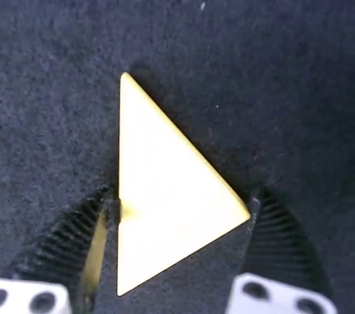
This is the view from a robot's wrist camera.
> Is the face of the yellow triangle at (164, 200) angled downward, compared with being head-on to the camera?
yes
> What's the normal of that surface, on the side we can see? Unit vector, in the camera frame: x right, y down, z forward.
(0.02, 0.40, -0.91)
